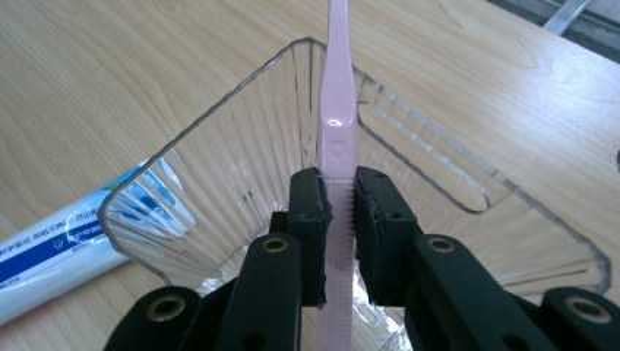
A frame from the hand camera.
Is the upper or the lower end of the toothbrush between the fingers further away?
Lower
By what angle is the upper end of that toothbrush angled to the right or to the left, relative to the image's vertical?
1° left
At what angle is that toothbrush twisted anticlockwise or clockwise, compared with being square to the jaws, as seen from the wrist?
2° anticlockwise
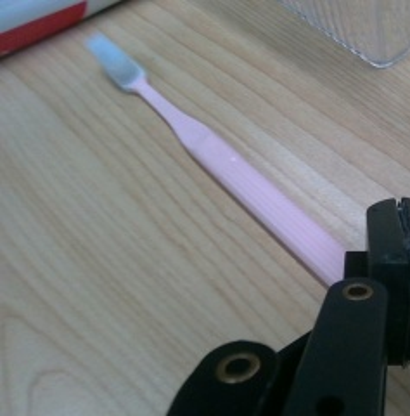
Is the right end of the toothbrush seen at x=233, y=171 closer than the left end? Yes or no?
Yes
